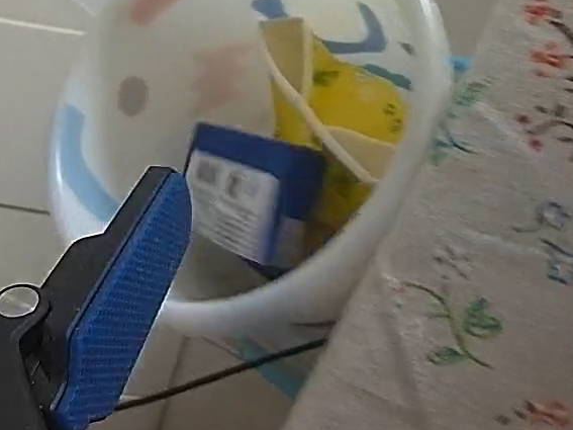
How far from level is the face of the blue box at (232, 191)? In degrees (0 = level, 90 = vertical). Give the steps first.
Normal (right, down, forward): x=-0.72, y=0.01, z=-0.70
Up: x=-0.44, y=-0.22, z=-0.87
Result: 23 degrees
